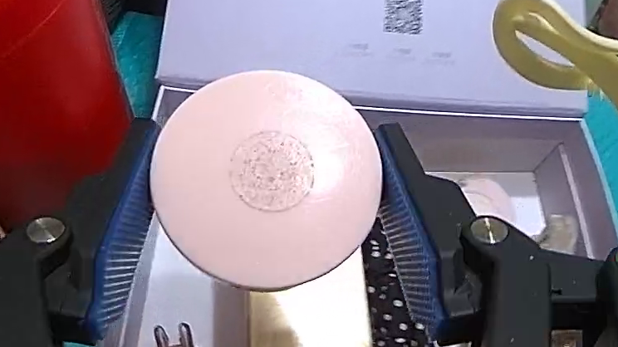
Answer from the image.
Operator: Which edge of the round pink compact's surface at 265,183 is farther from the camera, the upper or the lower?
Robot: Upper
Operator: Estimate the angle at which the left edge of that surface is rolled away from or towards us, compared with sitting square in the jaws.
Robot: 2 deg towards
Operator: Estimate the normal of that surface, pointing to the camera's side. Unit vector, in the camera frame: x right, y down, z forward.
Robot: x=0.13, y=-0.25, z=-0.96
